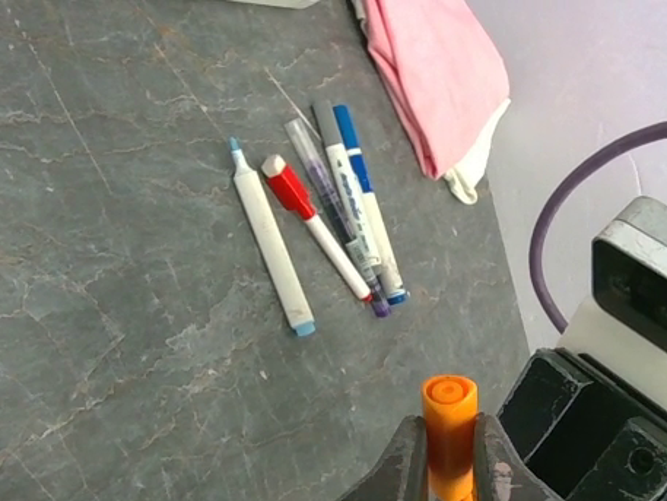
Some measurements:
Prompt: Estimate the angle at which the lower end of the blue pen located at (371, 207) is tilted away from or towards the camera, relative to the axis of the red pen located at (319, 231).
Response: 36° towards

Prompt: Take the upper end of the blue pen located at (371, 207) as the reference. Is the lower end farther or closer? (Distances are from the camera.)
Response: Closer

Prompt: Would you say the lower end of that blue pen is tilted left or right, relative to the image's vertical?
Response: Right

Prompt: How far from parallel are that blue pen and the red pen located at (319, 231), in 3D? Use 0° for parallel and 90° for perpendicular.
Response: 39°

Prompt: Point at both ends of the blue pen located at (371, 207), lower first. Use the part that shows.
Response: (399, 303) and (340, 104)

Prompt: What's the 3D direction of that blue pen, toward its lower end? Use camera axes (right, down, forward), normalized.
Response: (0.27, 0.96, -0.11)

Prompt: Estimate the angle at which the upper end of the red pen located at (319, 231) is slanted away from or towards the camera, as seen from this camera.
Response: 27° towards

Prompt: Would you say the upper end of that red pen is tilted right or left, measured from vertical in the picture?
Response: Left

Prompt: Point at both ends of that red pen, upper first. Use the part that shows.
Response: (267, 158) and (368, 300)

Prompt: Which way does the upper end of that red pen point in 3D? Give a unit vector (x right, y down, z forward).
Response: (-0.50, -0.72, -0.47)

